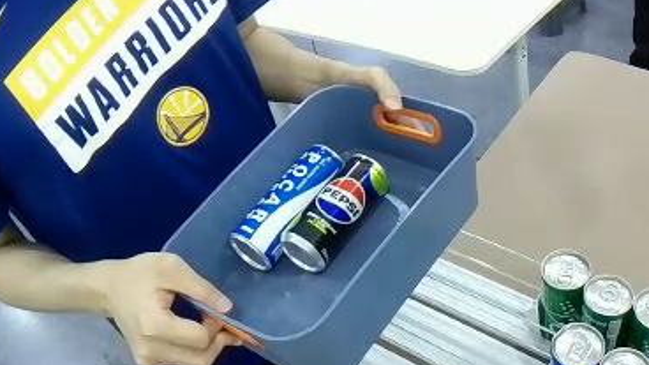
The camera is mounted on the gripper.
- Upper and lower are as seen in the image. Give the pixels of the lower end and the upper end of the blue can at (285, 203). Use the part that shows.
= (243, 260) and (330, 147)
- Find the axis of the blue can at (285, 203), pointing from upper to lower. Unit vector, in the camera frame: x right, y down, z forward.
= x=-0.56, y=0.73, z=-0.39
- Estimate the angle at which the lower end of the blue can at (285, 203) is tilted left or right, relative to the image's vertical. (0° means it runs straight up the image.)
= Left by 38°
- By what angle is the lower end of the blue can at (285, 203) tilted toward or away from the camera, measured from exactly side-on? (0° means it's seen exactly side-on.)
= Toward the camera by 20°
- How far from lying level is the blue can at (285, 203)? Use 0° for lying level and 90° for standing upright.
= 5°
